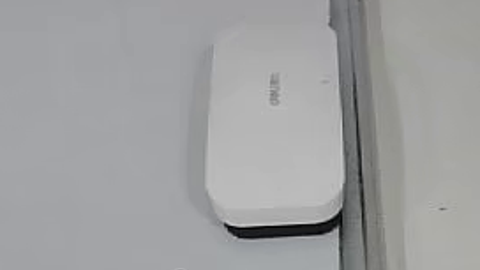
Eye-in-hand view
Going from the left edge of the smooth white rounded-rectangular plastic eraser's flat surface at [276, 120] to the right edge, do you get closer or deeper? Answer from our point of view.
Closer
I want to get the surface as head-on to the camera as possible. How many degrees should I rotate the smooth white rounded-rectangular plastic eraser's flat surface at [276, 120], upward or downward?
Turn it down by 50°
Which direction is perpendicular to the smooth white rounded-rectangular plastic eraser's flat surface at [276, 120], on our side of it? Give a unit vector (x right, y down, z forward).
(-0.14, -0.75, -0.65)
